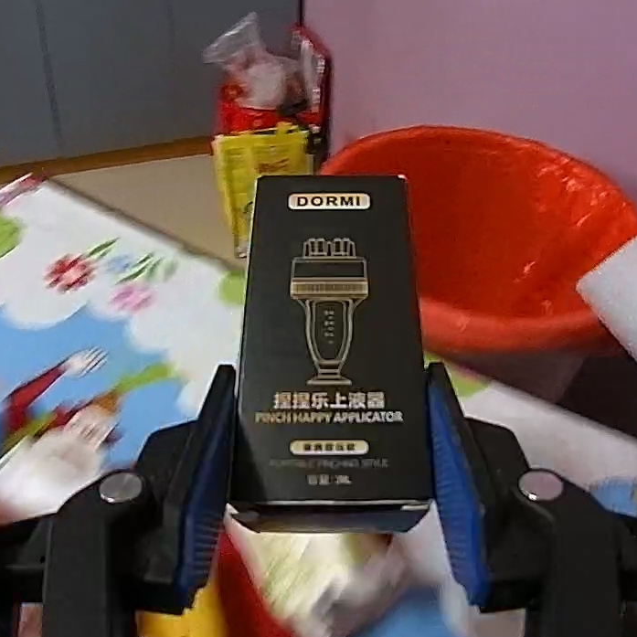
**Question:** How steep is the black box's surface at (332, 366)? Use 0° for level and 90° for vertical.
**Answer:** 15 deg

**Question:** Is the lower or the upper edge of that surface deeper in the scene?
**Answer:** Upper

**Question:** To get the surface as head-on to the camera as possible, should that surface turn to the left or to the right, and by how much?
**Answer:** Turn it right by 1 deg

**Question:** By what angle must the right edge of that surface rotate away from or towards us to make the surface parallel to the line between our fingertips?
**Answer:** Turn it away from us by 2 deg

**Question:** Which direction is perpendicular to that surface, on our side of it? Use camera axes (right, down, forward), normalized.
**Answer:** [-0.04, -0.51, -0.86]

